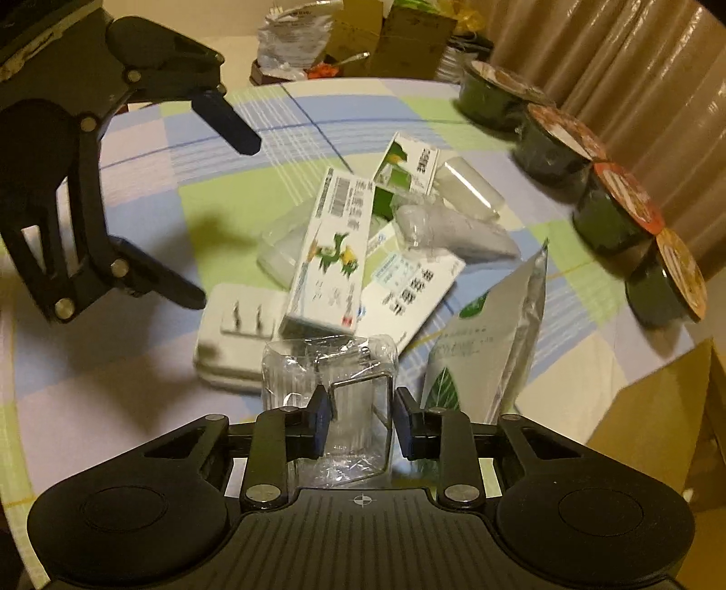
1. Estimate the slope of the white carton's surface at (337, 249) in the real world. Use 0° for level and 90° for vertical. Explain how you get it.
Normal (right, down, forward): [0.38, -0.48, -0.79]
Up: [0.26, -0.53, -0.81]
Result: 8°
